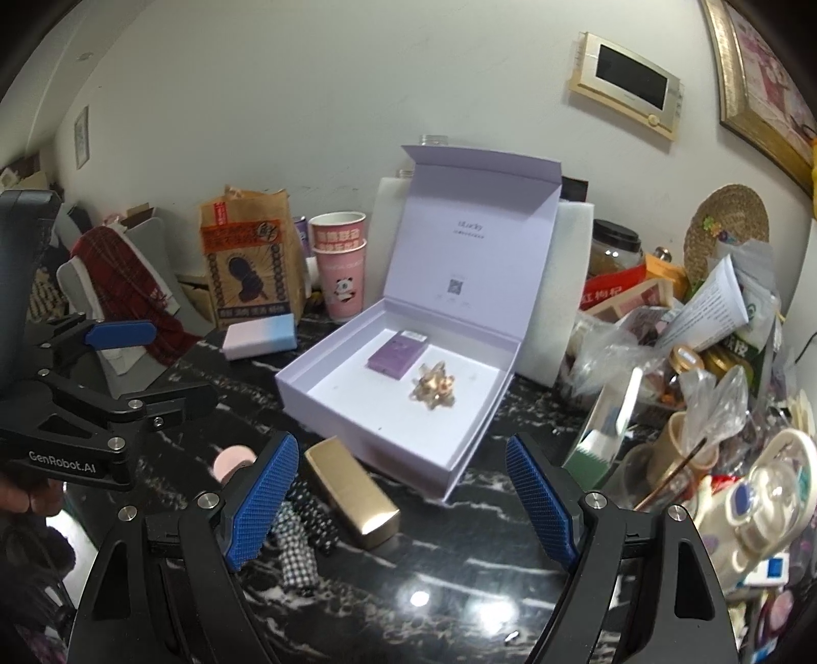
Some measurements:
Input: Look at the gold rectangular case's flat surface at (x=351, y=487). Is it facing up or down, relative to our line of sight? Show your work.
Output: Normal (right, down, forward): [0.03, -0.84, -0.55]
Result: up
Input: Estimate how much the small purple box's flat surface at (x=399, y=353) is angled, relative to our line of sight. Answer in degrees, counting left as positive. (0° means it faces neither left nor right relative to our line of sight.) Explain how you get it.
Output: Normal (right, down, forward): [0.02, -0.83, -0.56]
Result: 0
